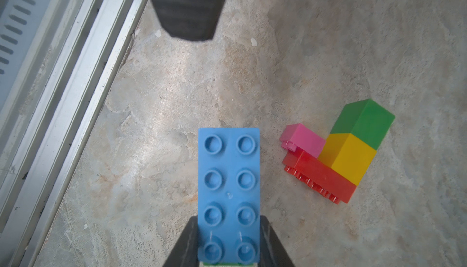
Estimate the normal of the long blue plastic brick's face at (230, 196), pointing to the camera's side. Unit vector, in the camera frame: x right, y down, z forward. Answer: (-0.03, -0.07, -1.00)
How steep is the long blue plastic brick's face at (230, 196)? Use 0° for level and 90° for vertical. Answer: 8°
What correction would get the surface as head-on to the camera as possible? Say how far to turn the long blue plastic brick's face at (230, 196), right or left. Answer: turn it right by 3°
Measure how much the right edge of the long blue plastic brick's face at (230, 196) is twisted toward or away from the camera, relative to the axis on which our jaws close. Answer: toward by 4°
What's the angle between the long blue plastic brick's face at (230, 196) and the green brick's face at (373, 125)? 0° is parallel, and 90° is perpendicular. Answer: 8°
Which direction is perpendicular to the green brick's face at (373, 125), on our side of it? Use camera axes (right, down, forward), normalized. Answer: (0.04, 0.05, -1.00)
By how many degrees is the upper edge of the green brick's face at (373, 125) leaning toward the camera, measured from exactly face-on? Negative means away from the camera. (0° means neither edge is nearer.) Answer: 0
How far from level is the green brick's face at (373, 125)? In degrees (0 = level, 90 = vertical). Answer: 5°
